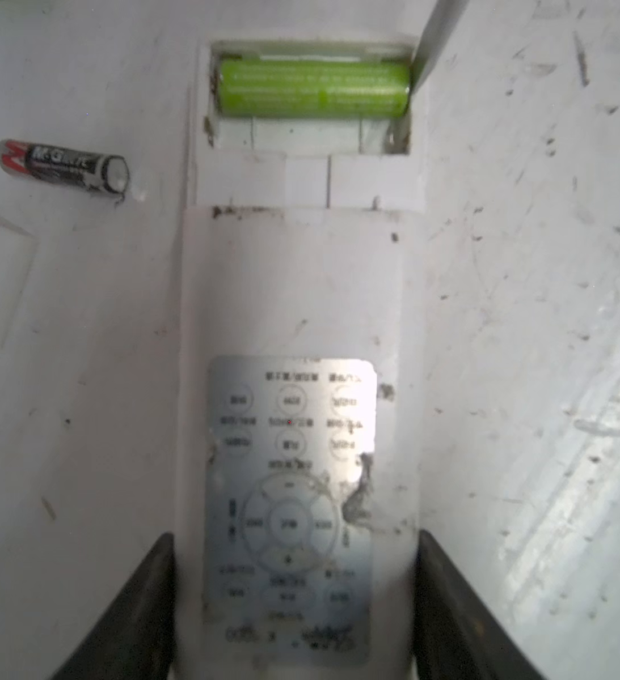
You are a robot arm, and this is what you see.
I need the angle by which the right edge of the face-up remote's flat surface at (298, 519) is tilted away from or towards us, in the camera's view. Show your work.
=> Normal (right, down, forward): [0.00, 0.01, -1.00]
Result: 2 deg towards
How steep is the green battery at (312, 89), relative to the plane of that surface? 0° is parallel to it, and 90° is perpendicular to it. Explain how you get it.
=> Ends: right (409, 90); left (216, 89)
Axis, left to right (right, down, forward): [1.00, 0.07, -0.06]
Other normal: [0.00, 0.01, -1.00]
Result: 4 deg
